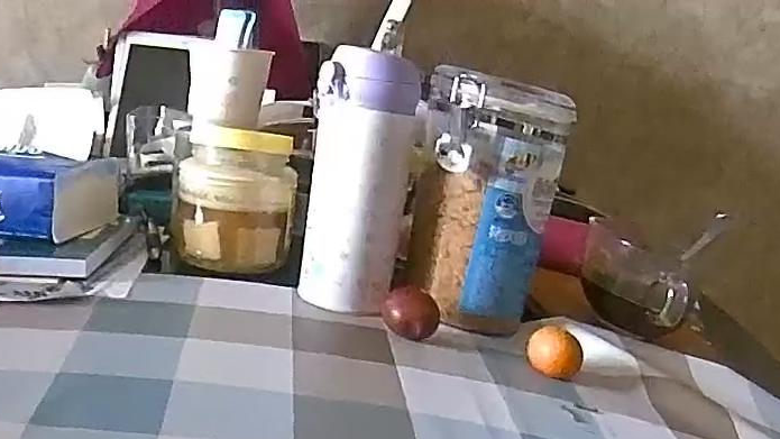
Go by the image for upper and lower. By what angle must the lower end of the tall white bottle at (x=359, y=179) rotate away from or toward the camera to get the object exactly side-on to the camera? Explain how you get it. Ends: lower (x=344, y=314); upper (x=371, y=46)
Axis, upper to lower (right, down, forward): (-0.14, 0.97, 0.19)
Result: Turn it toward the camera by 8°
